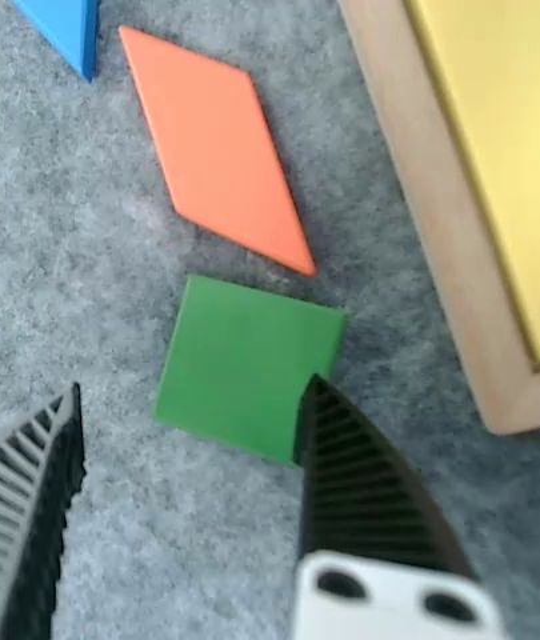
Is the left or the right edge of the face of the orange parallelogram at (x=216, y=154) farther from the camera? Left
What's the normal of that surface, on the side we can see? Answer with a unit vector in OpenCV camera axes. (-0.09, -0.02, -1.00)
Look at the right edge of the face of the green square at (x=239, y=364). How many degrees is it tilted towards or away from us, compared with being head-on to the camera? Towards by 6 degrees
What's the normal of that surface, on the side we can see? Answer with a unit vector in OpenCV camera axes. (-0.06, 0.00, -1.00)
